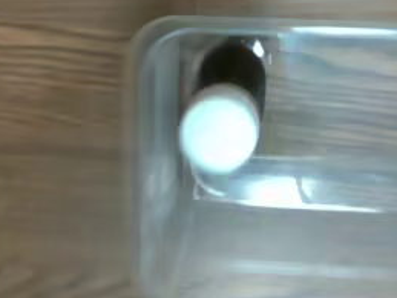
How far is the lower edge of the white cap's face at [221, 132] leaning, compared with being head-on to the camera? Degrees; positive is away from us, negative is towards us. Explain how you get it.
Normal (right, down, forward): [-0.12, 0.36, -0.92]
Result: 20
